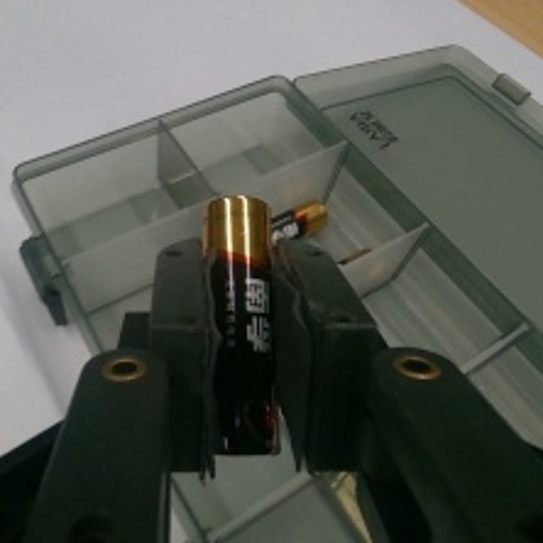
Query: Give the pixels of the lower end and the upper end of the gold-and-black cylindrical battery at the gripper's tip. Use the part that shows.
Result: 248,454 and 238,196
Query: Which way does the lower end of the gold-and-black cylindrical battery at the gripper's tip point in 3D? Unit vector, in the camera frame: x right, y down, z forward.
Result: x=0.06, y=0.95, z=-0.32
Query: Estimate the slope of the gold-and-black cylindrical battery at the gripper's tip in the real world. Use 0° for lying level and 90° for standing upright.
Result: 12 deg
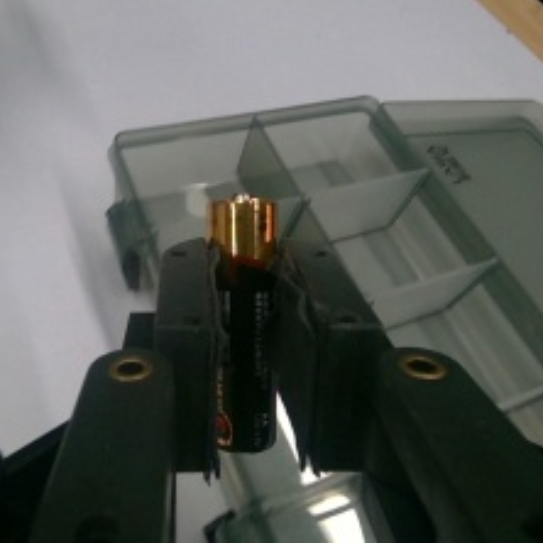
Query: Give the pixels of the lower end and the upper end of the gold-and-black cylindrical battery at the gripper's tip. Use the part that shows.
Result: 251,451 and 242,196
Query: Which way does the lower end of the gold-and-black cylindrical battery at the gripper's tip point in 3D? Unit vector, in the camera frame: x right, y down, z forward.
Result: x=0.03, y=1.00, z=0.01
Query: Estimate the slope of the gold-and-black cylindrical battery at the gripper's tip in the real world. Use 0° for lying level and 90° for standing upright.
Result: 31 deg
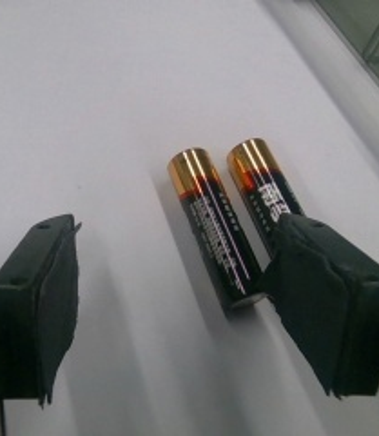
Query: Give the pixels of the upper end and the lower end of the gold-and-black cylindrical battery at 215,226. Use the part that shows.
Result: 185,150 and 247,304
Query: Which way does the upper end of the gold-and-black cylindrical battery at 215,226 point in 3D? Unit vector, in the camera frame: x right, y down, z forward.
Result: x=-0.32, y=-0.86, z=0.39
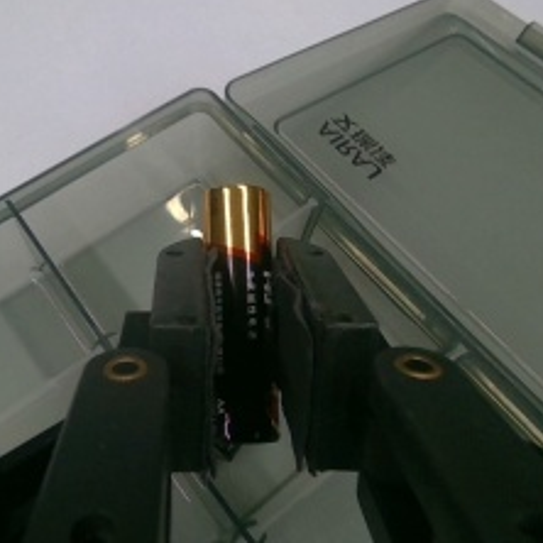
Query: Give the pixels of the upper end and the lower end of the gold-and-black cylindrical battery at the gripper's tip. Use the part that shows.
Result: 239,187 and 248,443
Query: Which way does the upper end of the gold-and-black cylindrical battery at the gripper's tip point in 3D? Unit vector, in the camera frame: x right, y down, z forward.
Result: x=-0.04, y=-0.99, z=0.16
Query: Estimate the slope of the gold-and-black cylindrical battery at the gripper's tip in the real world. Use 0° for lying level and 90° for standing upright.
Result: 16 deg
